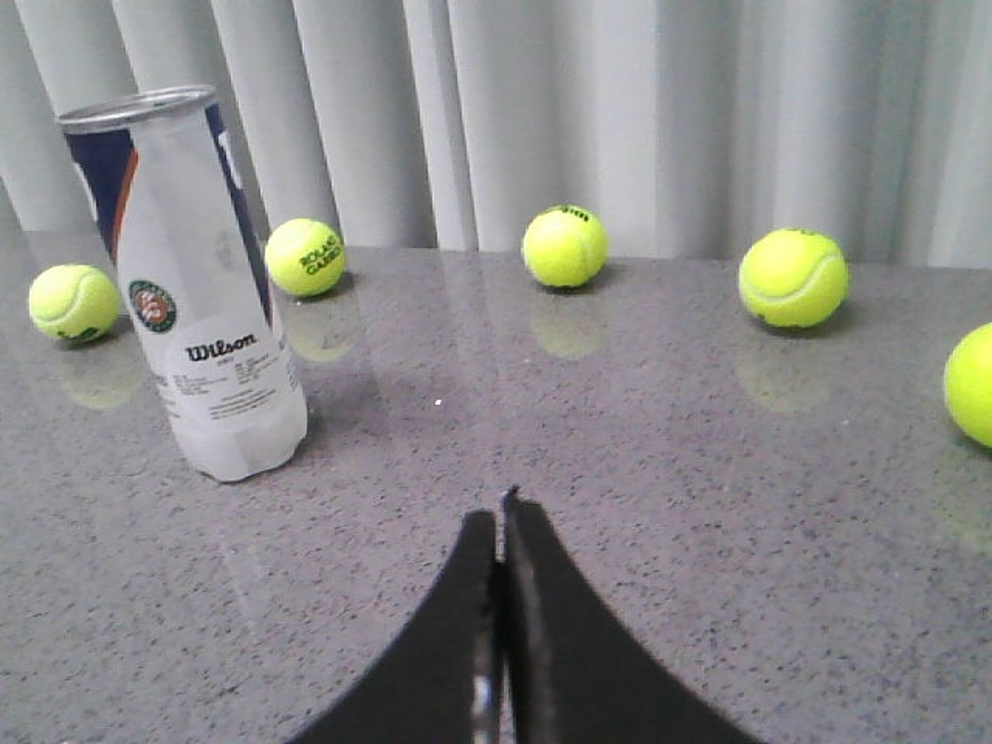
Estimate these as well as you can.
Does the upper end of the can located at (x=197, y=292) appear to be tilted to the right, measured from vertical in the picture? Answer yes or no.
no
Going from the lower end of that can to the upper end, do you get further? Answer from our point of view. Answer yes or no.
no
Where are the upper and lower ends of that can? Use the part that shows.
(x=132, y=94) and (x=256, y=473)
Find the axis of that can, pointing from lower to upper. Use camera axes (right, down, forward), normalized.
x=-0.08, y=-0.83, z=-0.55
